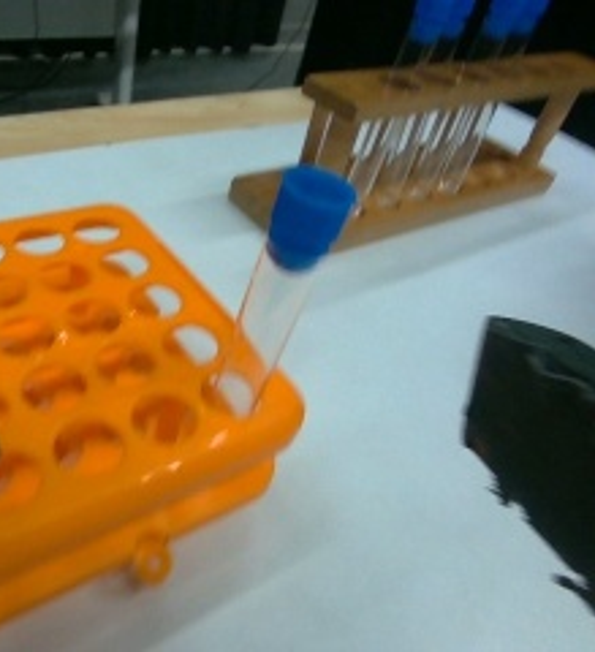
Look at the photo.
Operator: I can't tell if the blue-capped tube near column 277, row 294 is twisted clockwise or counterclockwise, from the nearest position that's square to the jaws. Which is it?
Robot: CW.
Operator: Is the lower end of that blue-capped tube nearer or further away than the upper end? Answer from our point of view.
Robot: Further away.
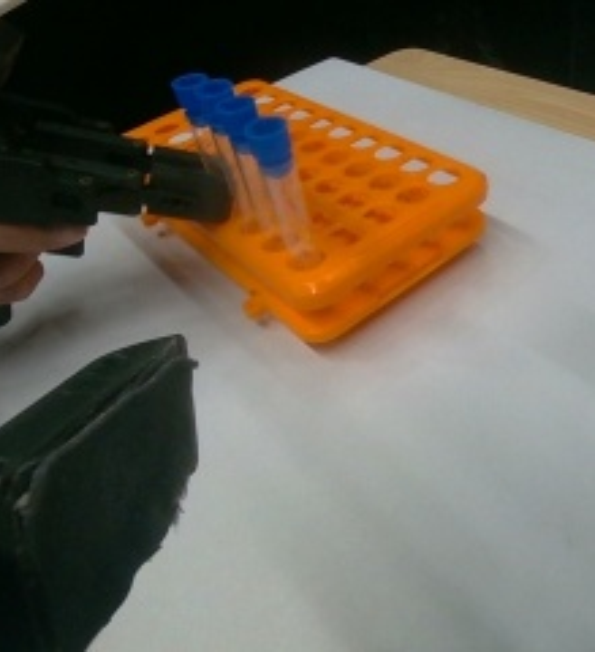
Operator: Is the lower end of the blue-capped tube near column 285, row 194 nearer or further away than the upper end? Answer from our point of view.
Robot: Further away.
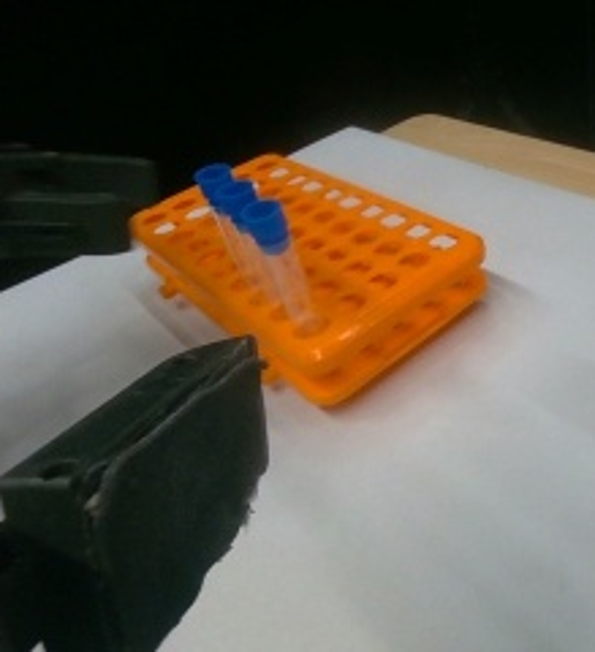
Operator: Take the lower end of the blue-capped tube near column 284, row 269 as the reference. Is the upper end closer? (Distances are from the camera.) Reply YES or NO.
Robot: YES
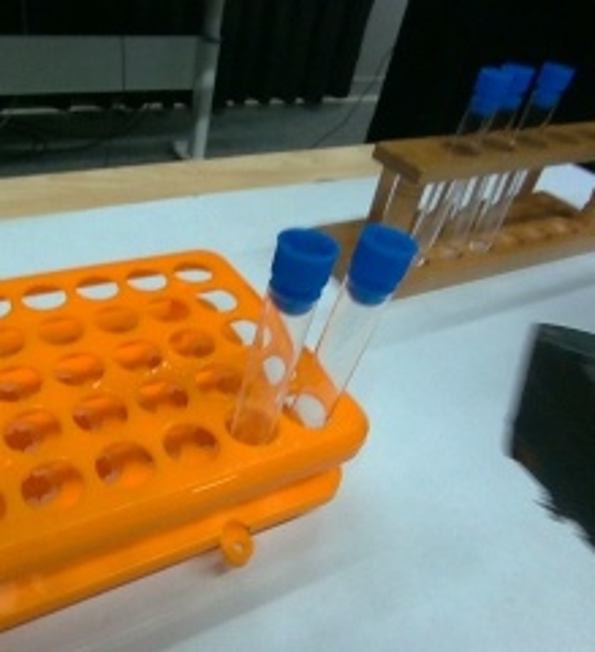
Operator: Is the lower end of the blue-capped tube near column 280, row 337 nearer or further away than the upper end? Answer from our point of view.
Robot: Further away.
